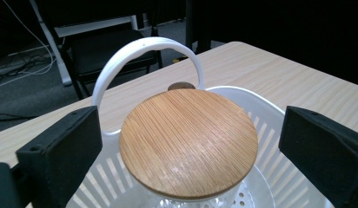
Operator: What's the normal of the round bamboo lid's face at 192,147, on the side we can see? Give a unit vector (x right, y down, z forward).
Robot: x=-0.03, y=-0.75, z=-0.66
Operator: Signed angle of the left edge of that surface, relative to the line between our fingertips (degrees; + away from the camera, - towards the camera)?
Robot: 3
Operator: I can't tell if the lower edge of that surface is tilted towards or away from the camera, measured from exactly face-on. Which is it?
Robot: Towards.
